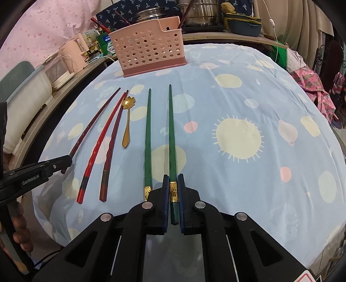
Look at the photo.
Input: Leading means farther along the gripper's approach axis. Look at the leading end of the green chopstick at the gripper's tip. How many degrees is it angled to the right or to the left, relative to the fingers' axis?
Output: 3° left.
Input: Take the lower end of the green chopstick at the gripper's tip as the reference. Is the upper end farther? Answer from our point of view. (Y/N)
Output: Y
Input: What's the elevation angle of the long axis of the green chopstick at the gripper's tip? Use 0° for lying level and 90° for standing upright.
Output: 3°.
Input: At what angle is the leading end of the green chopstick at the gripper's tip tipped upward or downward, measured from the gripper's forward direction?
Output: 36° up.
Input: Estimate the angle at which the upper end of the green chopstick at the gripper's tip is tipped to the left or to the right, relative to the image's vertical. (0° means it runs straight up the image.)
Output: 2° left.
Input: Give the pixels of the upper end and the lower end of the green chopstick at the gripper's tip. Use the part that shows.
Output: (169, 84) and (175, 225)
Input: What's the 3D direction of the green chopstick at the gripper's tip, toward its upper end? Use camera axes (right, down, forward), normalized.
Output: (-0.03, -0.75, 0.66)
